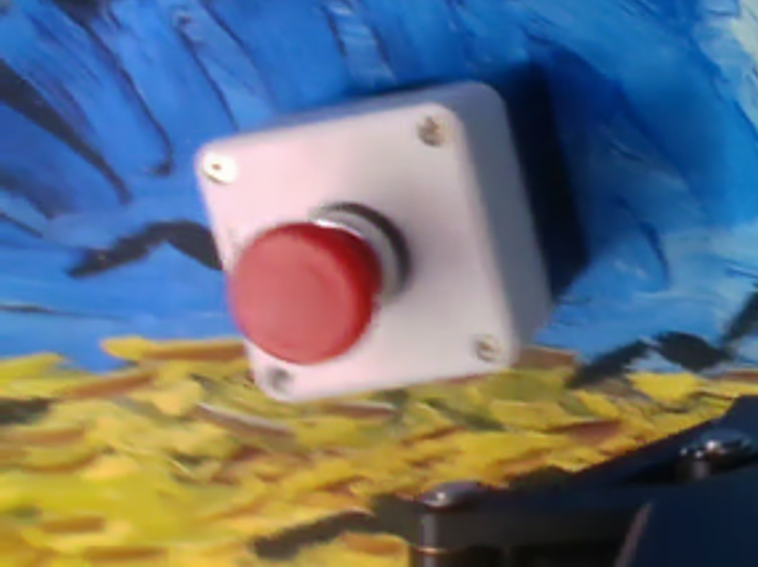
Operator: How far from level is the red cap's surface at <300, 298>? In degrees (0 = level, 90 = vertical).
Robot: 2°
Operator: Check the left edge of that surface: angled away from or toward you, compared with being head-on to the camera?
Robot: away from me
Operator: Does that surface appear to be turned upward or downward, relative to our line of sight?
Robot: downward
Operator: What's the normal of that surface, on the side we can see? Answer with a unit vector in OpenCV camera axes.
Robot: (-0.38, 0.31, -0.87)
